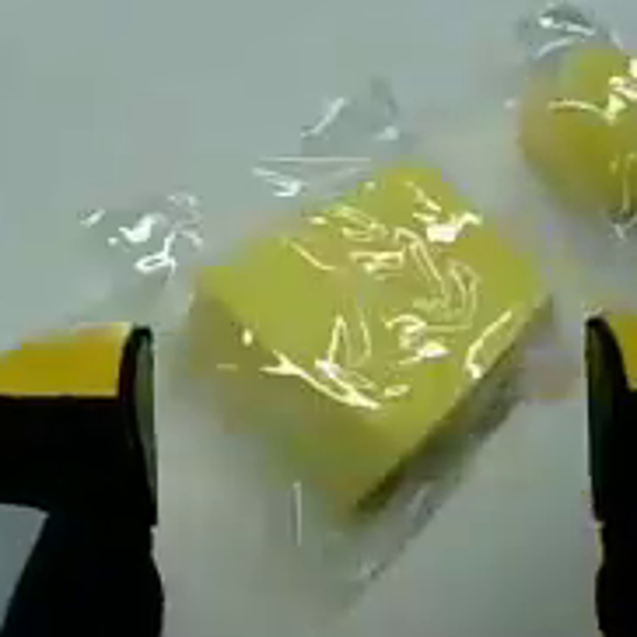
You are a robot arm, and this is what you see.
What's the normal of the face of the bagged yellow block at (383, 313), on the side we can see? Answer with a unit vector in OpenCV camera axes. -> x=0.26, y=-0.50, z=-0.83
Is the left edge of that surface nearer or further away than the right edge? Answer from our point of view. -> nearer
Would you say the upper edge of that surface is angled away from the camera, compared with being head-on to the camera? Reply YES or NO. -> YES
